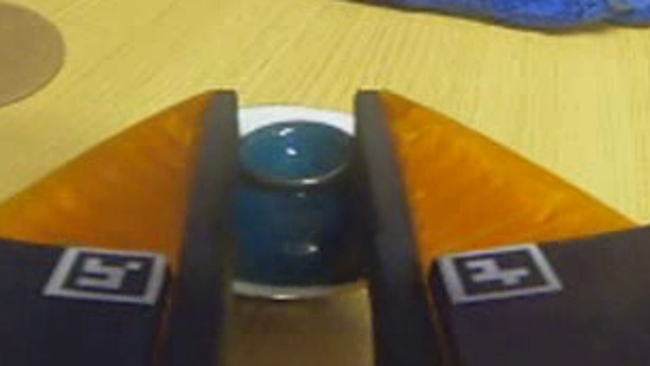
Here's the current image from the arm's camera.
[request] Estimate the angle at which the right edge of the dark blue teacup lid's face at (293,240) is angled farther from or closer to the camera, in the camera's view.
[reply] 2 degrees closer.
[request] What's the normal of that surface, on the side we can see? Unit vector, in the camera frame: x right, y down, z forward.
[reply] [0.01, -0.02, -1.00]
